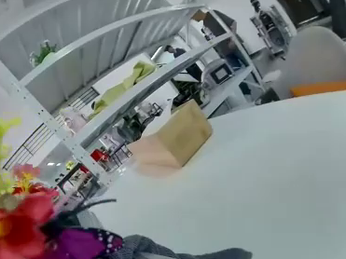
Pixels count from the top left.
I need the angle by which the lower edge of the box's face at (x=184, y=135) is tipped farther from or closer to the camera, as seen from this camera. Closer by 12 degrees
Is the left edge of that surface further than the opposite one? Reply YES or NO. NO
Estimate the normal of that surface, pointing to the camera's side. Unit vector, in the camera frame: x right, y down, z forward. x=0.49, y=-0.22, z=-0.84
